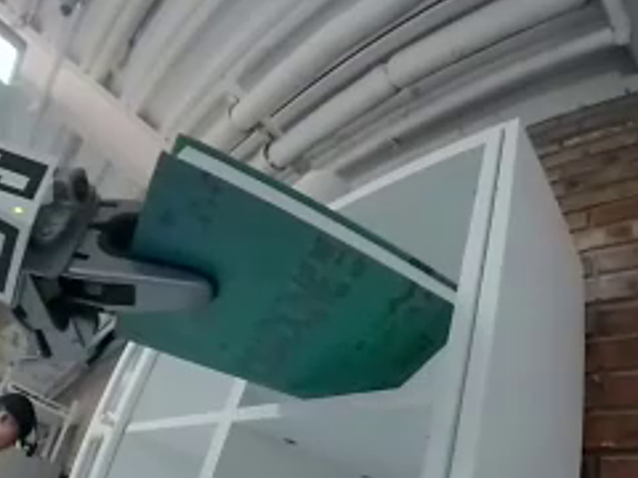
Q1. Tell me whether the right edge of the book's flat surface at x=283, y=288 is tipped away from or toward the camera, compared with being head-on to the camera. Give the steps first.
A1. Normal (right, down, forward): x=-0.13, y=0.45, z=-0.88
Result: Toward.

